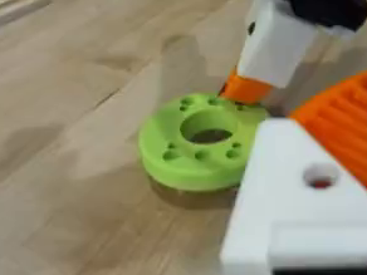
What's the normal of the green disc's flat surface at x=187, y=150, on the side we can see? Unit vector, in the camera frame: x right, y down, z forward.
x=-0.06, y=-0.72, z=-0.69
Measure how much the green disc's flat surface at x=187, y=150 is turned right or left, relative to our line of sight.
4° left
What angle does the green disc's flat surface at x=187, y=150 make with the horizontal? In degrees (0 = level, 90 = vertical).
5°
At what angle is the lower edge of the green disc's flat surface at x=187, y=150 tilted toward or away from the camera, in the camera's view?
45° toward the camera
